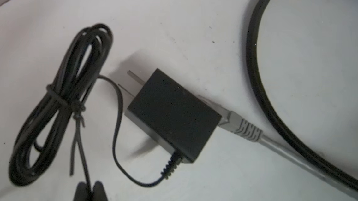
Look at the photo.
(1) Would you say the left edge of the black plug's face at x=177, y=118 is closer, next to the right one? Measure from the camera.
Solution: Yes.
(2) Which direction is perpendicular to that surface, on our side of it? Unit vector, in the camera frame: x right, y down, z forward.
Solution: [0.24, -0.18, -0.95]
